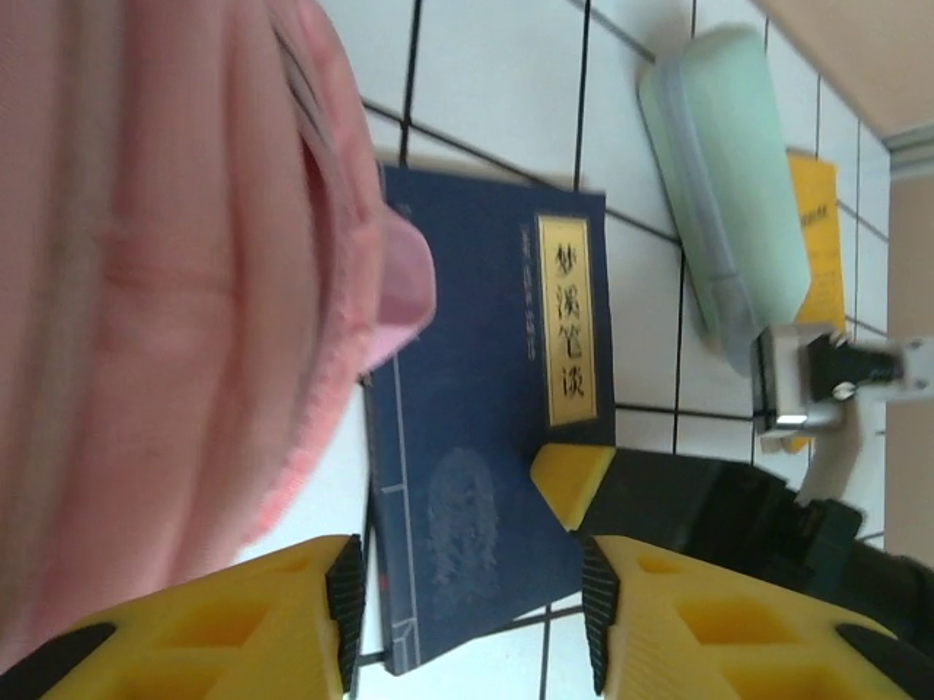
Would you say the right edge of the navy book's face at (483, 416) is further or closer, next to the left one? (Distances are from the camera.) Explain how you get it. Normal (right, down, forward): [0.62, -0.01, -0.78]
Result: further
